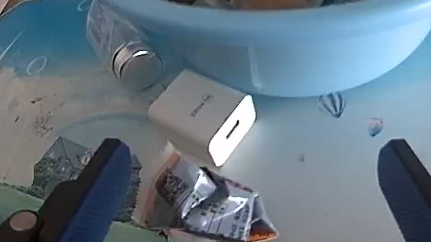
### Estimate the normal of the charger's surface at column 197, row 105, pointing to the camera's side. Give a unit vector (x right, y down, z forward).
[-0.24, -0.55, -0.80]

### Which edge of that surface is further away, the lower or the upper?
upper

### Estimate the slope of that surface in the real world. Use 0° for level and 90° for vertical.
1 degree

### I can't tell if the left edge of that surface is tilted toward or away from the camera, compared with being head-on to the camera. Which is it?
away

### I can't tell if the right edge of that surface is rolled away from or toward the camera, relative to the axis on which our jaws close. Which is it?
toward

